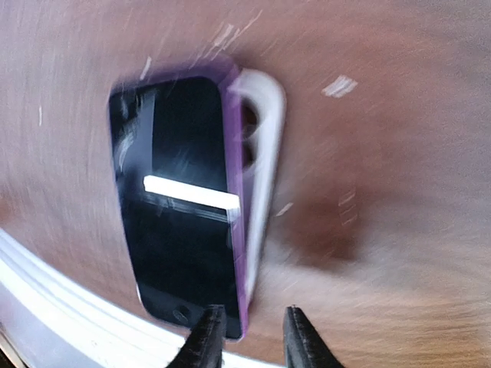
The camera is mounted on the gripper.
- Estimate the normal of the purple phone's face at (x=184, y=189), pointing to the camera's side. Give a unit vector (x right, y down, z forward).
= (-0.27, 0.24, -0.93)
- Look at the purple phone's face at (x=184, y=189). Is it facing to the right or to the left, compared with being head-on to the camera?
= left
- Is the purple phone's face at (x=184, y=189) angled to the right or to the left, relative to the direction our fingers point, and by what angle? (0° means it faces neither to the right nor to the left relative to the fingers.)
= 15° left
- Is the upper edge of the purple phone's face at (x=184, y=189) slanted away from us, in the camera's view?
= no
